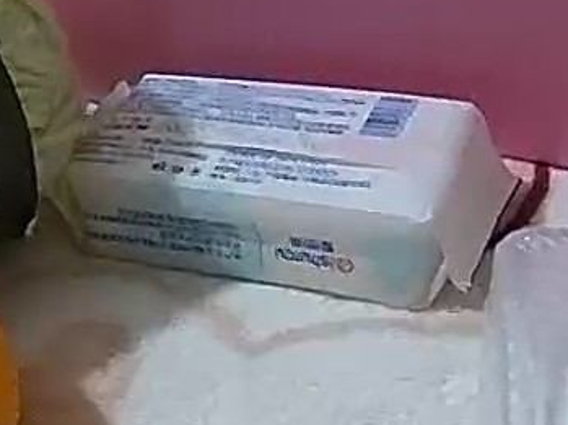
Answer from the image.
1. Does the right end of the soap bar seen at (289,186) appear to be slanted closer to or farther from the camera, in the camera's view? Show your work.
Ends: right (516,220); left (60,161)
Axis, left to right (right, down, forward): x=0.93, y=0.12, z=-0.36
Result: Closer.
